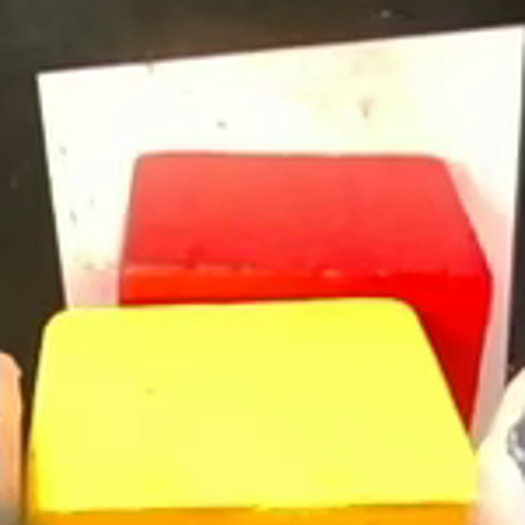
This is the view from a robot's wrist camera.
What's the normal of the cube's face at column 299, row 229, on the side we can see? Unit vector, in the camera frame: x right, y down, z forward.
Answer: [0.03, -0.93, -0.37]
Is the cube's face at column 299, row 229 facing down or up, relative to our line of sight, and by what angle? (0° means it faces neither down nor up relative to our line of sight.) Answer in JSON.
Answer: {"direction": "up", "degrees": 69}
